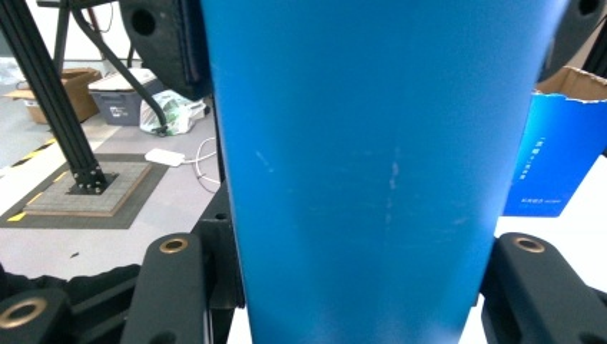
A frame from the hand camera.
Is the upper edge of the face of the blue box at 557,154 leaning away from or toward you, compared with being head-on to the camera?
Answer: Toward.
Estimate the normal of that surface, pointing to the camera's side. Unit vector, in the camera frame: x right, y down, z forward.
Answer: x=-0.06, y=0.58, z=-0.81
